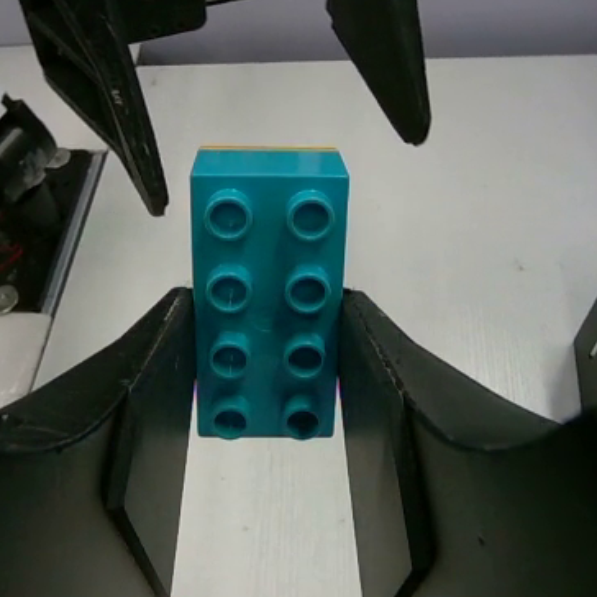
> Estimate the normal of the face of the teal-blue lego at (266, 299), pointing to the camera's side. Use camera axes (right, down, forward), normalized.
(0.05, 0.41, -0.91)
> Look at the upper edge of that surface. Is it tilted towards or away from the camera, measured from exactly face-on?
towards
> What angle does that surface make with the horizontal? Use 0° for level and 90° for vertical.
55°
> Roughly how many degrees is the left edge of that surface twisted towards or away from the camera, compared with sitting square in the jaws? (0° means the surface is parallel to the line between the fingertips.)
towards by 1°
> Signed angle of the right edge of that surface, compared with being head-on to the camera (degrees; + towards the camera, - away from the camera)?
0
